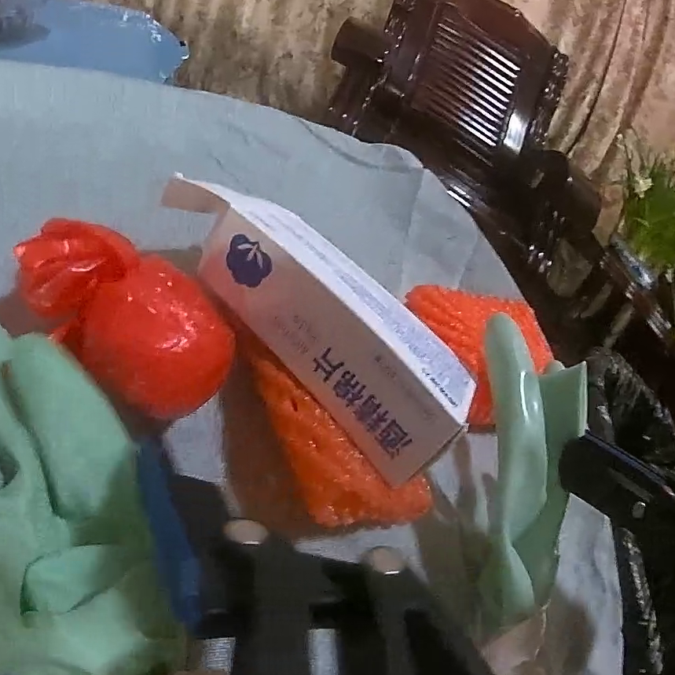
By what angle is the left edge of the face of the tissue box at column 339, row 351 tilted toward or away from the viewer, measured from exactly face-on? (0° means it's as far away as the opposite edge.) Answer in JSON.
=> {"direction": "away", "degrees": 23}
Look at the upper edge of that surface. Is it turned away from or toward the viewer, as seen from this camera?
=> toward
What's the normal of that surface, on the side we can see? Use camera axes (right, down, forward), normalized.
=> [-0.38, 0.17, -0.91]
